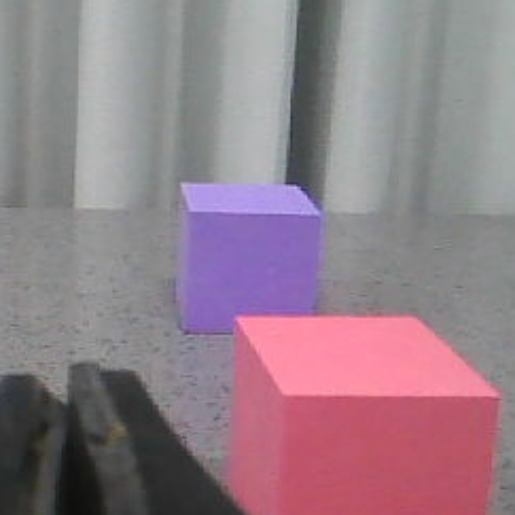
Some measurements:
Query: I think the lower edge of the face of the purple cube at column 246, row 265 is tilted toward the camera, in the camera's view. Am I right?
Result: No
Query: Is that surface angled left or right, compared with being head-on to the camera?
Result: Right
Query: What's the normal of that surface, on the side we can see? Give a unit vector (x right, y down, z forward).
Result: (0.14, 0.30, -0.94)
